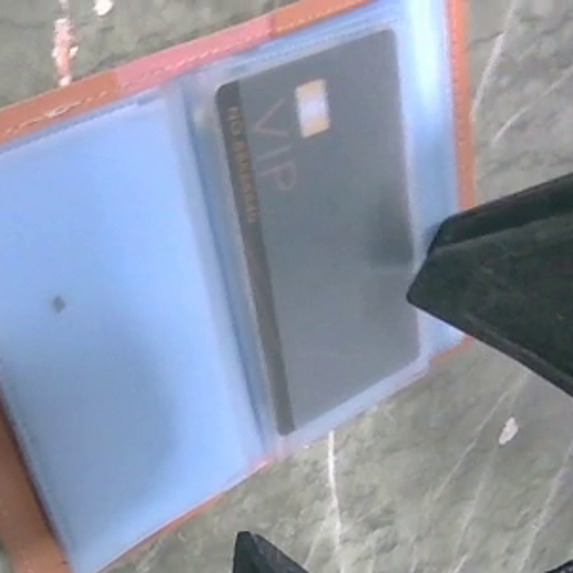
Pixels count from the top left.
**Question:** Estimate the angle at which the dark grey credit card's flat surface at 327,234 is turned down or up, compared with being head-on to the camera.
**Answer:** 6° down.

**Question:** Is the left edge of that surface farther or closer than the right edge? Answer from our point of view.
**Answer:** Closer.

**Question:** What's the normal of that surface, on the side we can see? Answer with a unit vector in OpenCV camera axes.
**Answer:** (0.67, 0.12, -0.74)

